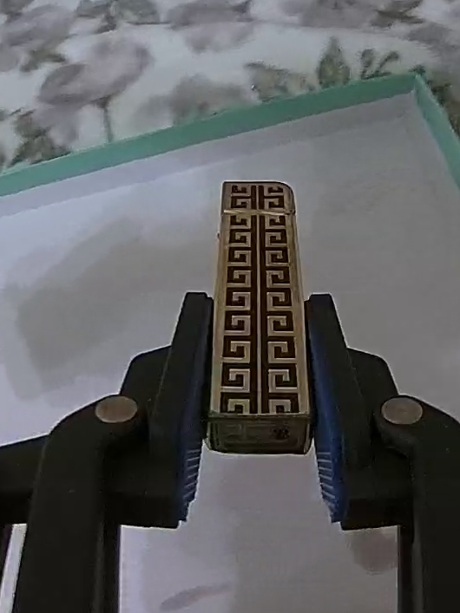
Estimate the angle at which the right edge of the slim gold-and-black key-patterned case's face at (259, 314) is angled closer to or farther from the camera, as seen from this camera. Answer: closer to the camera by 1 deg
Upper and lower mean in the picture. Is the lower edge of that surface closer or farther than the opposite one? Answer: closer
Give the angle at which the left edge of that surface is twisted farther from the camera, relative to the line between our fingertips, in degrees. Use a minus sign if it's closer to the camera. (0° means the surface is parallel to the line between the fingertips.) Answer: 1
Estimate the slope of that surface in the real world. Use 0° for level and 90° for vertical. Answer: 31 deg
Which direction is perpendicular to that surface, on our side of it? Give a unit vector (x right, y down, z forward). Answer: (-0.04, -0.73, -0.68)
